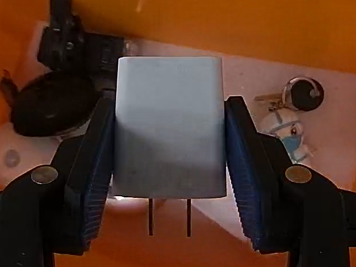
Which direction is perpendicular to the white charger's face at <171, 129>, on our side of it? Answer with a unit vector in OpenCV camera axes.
(-0.02, -0.01, -1.00)
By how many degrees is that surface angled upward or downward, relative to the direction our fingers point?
up by 34°
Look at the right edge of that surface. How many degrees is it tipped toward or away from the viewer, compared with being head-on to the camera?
toward by 2°
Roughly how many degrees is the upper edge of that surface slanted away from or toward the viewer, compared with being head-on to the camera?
away by 1°
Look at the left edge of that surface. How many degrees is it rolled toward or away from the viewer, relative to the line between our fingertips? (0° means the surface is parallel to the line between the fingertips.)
away by 3°
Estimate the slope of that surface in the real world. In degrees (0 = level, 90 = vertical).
7°
